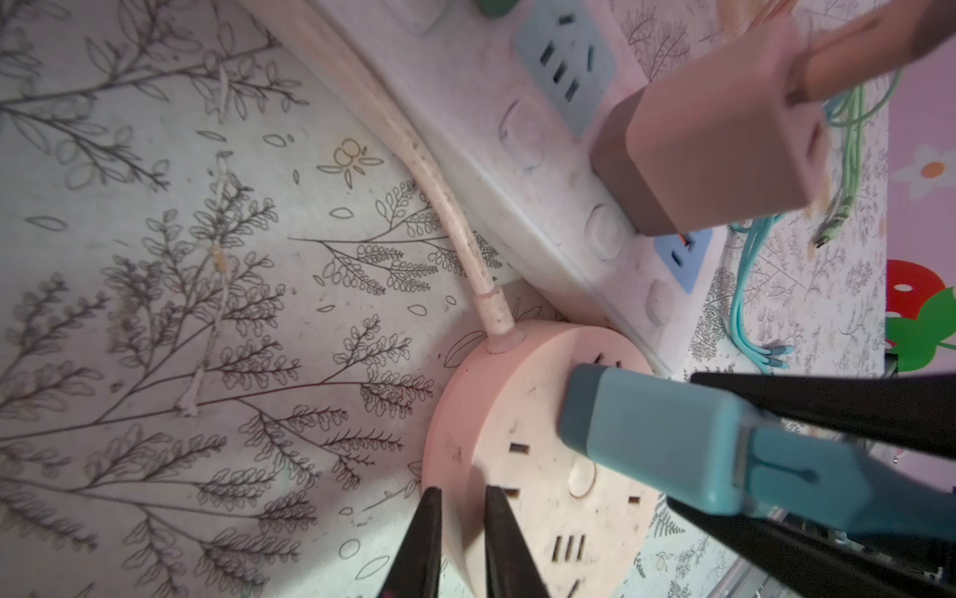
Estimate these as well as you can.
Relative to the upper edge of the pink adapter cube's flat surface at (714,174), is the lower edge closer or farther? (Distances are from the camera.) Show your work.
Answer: Normal (right, down, forward): x=-0.47, y=0.82, z=-0.31
Result: Farther
